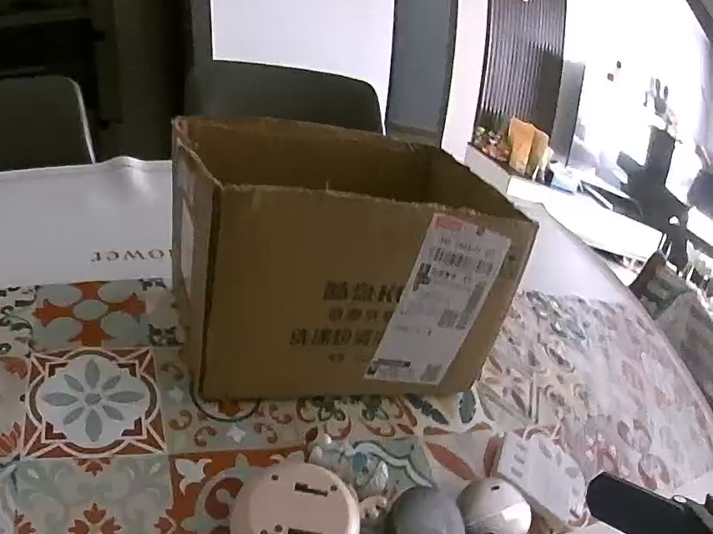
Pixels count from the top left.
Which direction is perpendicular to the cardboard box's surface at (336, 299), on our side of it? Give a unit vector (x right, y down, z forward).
[0.39, 0.54, -0.74]
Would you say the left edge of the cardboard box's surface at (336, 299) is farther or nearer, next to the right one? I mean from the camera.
nearer
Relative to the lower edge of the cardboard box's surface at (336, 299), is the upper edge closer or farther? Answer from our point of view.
closer
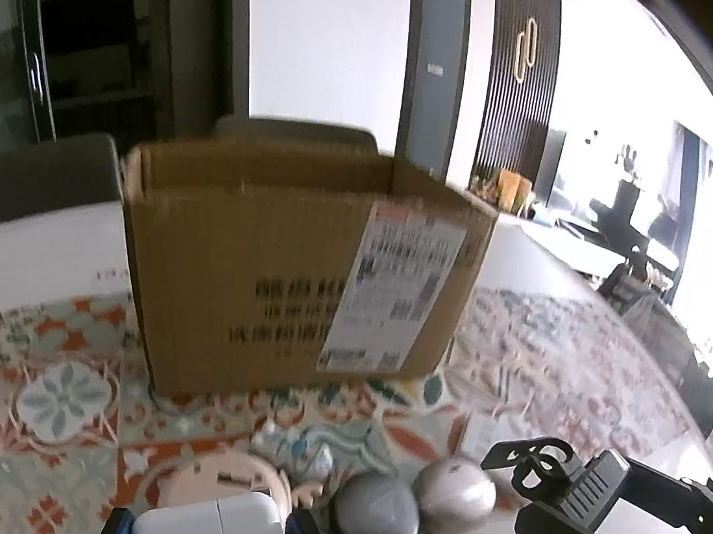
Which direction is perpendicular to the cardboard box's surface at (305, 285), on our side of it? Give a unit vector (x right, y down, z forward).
[0.37, 0.50, -0.78]
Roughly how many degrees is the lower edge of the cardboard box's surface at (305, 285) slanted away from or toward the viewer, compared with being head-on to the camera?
away by 34°
